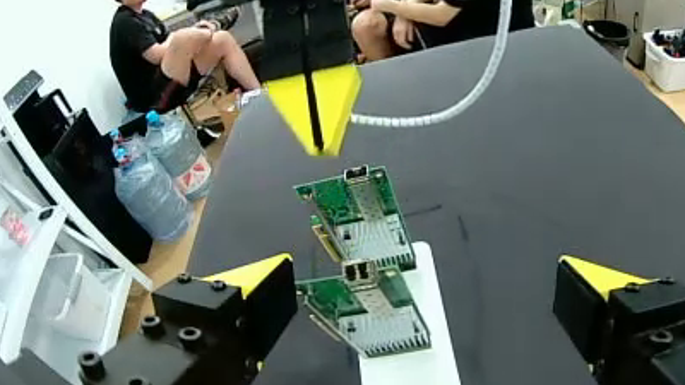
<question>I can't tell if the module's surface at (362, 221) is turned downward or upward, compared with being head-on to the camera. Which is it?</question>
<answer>Downward.</answer>
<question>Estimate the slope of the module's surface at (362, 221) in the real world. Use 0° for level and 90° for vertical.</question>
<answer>89°.</answer>
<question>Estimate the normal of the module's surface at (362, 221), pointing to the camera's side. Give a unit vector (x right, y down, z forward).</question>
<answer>[-0.02, 0.72, -0.69]</answer>
